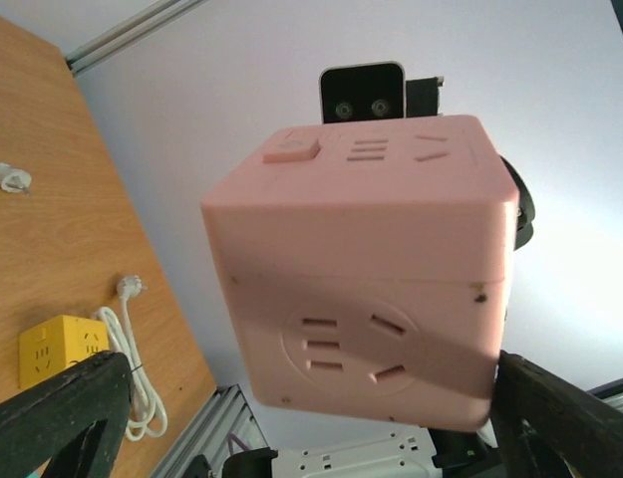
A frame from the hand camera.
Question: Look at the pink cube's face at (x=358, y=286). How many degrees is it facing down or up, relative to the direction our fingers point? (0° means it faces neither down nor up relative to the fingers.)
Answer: Down by 3 degrees.

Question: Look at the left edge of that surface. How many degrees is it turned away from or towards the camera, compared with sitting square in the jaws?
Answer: Away by 11 degrees.

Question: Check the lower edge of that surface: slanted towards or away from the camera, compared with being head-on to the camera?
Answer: Away.

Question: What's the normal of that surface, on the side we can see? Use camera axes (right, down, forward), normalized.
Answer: x=-0.20, y=0.48, z=-0.85

